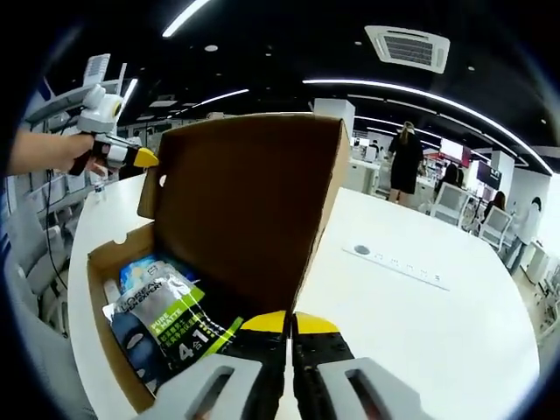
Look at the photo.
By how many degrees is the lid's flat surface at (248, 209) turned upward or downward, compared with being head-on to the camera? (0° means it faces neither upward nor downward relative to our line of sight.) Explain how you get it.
Normal (right, down, forward): x=-0.51, y=-0.04, z=-0.86
Result: Up by 3 deg.
